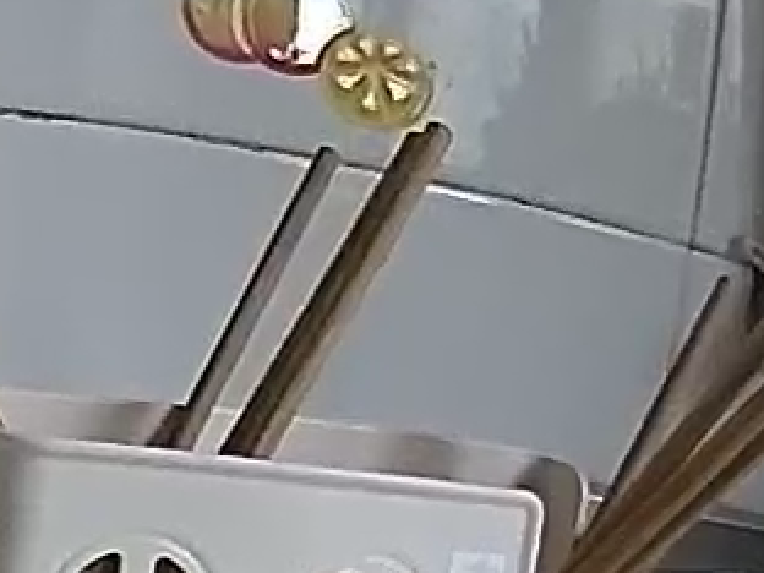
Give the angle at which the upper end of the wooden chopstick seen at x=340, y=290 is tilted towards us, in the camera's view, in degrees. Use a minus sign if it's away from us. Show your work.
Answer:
Ends: upper x=436, y=121; lower x=241, y=459
Axis, lower to upper (right, down, forward): [0.49, -0.84, 0.22]
Result: -12
